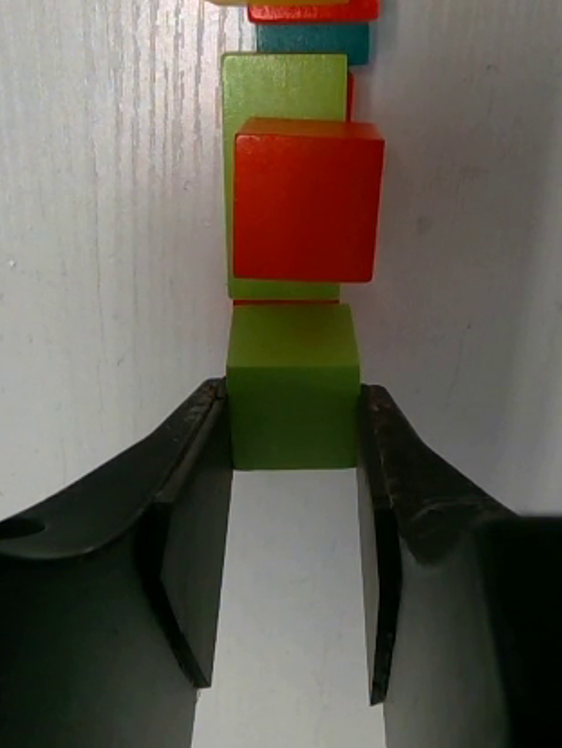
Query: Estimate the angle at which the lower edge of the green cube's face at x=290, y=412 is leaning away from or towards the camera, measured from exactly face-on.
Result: away from the camera by 33°
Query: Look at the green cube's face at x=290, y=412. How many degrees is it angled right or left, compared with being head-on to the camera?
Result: left by 2°
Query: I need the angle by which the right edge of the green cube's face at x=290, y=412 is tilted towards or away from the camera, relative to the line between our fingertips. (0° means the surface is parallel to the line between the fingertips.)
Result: away from the camera by 1°
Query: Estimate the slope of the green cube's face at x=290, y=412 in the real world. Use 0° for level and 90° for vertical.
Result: 4°
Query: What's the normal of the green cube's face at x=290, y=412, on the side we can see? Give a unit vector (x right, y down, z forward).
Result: (-0.04, 0.49, -0.87)
